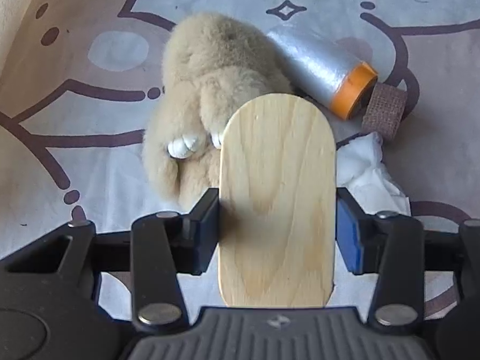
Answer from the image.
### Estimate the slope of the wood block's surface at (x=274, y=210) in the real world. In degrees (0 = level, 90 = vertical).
21°

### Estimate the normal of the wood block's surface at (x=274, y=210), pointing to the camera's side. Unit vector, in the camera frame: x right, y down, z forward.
[-0.12, 0.02, -0.99]

